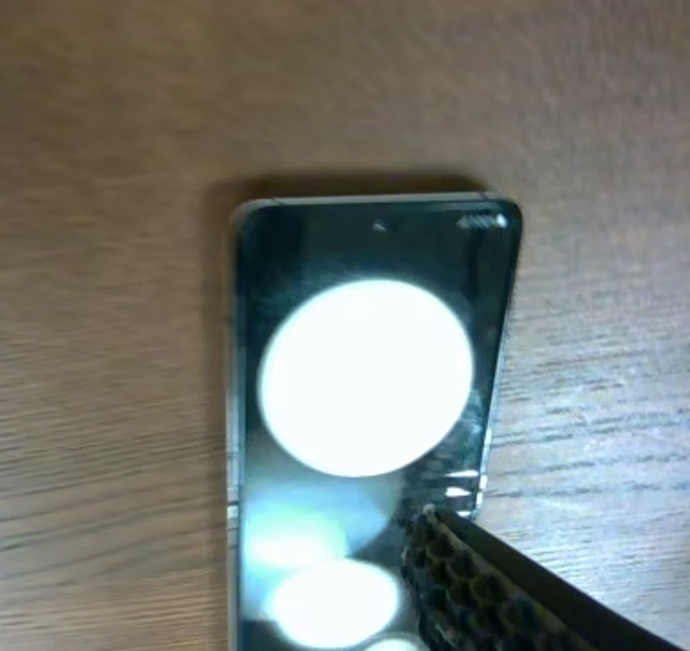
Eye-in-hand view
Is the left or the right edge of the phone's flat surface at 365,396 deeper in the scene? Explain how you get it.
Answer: Normal (right, down, forward): [0.29, 0.34, -0.90]
Result: right
